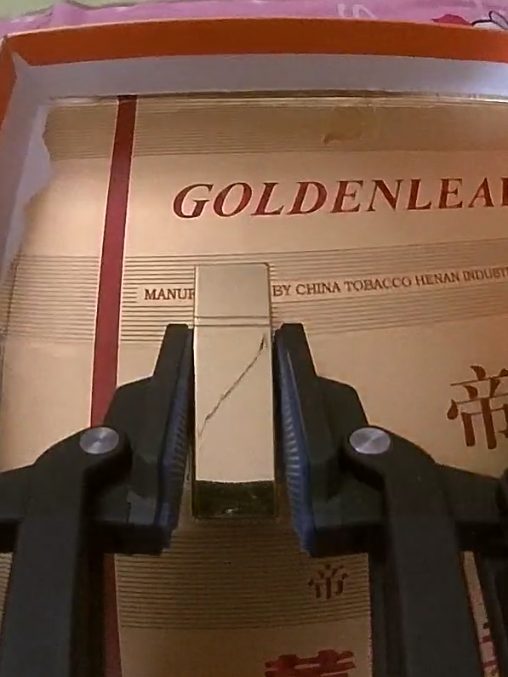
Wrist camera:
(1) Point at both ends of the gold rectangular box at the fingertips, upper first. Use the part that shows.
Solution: (236, 264) and (232, 517)
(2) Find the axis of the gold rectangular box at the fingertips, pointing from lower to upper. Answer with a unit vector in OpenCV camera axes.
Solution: (0.00, -0.94, 0.35)
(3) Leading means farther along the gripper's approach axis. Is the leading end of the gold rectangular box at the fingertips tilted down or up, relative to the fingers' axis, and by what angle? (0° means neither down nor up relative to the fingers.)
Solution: up by 39 degrees
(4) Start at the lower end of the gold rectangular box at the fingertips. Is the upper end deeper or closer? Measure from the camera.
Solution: deeper
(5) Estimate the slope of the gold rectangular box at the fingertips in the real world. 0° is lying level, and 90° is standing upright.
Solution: 2 degrees
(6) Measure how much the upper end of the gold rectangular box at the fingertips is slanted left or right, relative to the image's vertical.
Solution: right by 1 degree
